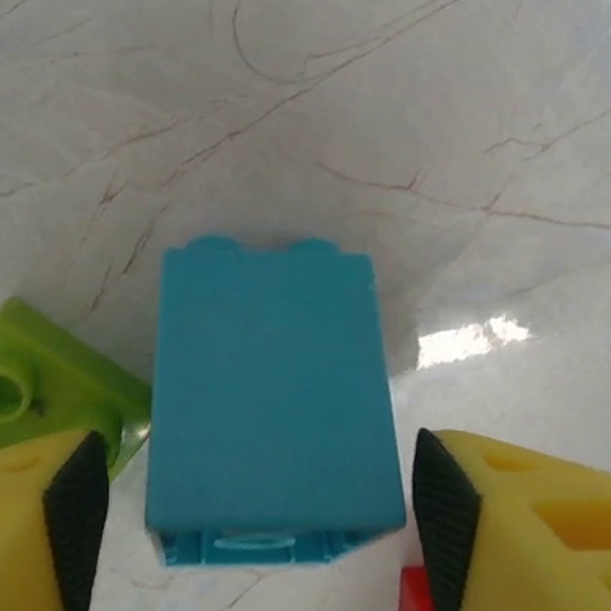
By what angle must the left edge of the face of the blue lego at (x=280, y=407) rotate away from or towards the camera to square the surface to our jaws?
Turn it 7° away from the camera.
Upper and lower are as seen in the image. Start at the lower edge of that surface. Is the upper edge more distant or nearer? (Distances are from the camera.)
More distant.
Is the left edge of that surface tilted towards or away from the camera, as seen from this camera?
Towards.
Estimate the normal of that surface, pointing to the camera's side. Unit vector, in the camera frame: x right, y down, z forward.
(0.18, -0.44, -0.88)
